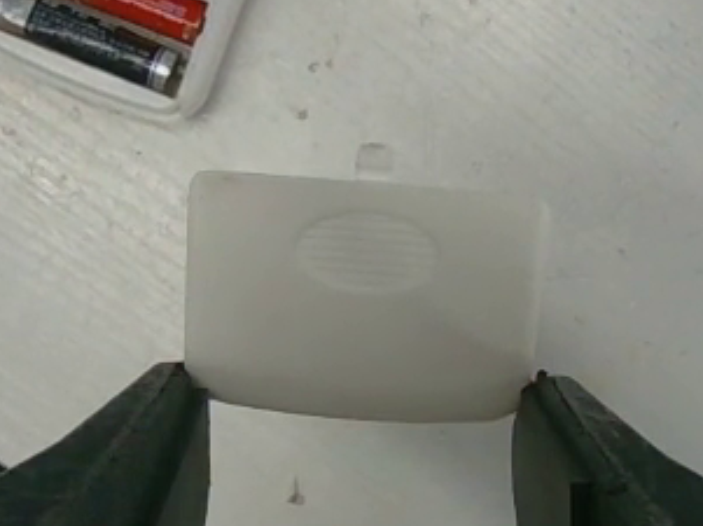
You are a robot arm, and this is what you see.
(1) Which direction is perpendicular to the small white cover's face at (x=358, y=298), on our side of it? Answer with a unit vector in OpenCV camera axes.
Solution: x=0.01, y=0.33, z=-0.94
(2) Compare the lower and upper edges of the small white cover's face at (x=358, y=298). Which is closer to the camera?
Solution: Upper.
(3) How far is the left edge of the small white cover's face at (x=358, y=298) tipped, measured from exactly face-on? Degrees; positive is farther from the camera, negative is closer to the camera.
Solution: -1
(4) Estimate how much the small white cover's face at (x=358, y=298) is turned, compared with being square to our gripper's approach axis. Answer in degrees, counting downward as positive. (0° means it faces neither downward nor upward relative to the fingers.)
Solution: -31
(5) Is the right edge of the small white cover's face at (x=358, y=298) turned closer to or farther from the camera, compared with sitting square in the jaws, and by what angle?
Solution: 2° farther.
